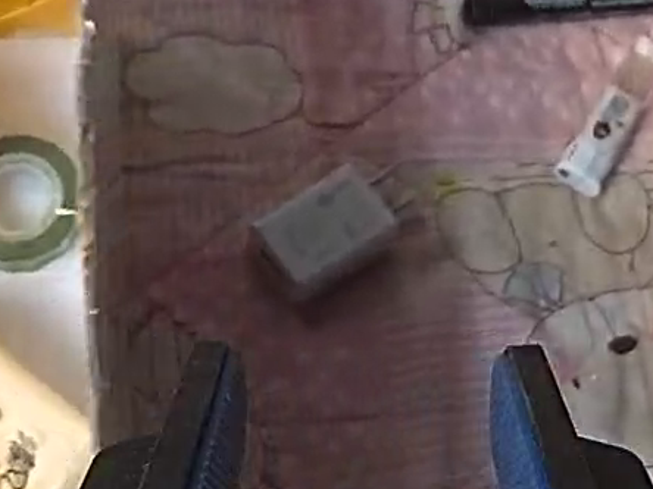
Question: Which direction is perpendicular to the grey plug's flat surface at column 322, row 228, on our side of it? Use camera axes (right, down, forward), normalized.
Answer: [0.14, -0.36, -0.92]

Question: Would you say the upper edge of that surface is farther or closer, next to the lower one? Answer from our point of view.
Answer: farther

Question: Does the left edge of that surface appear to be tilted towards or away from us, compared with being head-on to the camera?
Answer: towards

